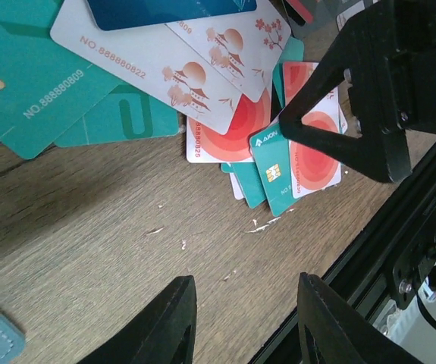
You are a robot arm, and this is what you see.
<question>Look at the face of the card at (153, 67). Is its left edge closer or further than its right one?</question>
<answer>closer</answer>
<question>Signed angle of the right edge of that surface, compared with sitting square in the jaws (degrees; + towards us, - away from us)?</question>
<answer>-35</answer>
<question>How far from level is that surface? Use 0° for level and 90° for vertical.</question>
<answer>0°</answer>
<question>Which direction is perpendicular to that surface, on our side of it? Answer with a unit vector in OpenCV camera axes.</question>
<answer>x=0.50, y=0.15, z=-0.85</answer>
